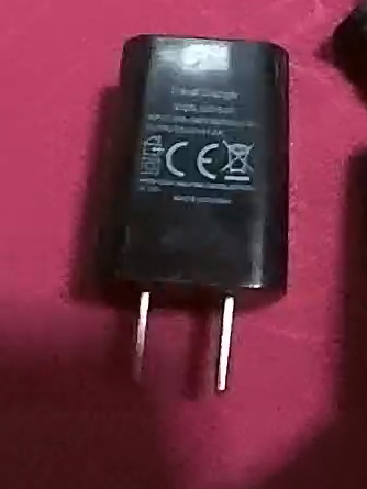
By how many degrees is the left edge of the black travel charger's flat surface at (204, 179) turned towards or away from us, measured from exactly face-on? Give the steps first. Normal (right, down, forward): x=0.04, y=-0.19, z=-0.98
Result: 4° towards
